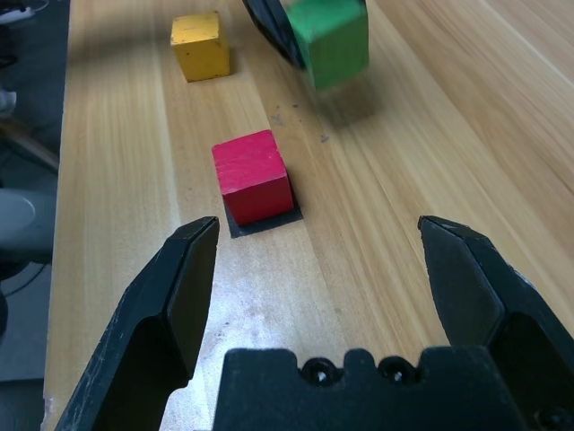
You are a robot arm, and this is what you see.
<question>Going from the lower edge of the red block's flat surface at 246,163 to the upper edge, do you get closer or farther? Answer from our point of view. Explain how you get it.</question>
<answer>Normal (right, down, forward): x=-0.11, y=-0.48, z=-0.87
Result: Farther</answer>
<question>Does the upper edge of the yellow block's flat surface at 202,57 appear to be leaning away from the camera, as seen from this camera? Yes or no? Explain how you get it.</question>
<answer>Normal (right, down, forward): x=0.18, y=0.82, z=-0.54
Result: No</answer>
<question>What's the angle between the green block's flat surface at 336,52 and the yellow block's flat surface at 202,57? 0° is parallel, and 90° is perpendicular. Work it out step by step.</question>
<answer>Normal (right, down, forward): x=0.42, y=0.68, z=-0.59
Other normal: x=0.18, y=0.82, z=-0.54
Result: 16°</answer>
